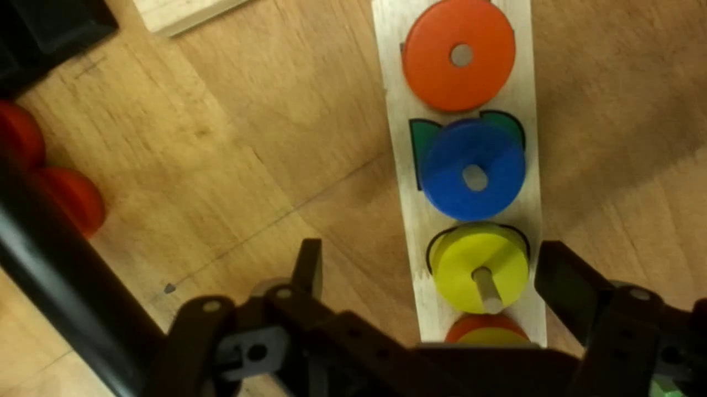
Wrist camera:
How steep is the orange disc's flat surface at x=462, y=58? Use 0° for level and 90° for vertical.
3°
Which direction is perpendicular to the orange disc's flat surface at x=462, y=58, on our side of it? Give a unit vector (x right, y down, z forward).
[-0.06, 0.34, -0.94]
